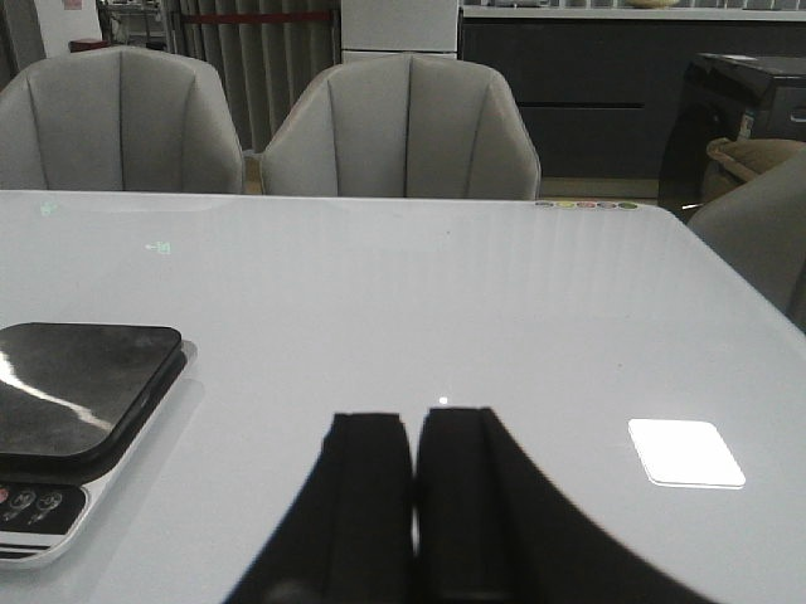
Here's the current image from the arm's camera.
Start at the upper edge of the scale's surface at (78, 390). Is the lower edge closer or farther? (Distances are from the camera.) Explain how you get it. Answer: Normal (right, down, forward): x=0.01, y=-0.89, z=-0.45
Result: Closer
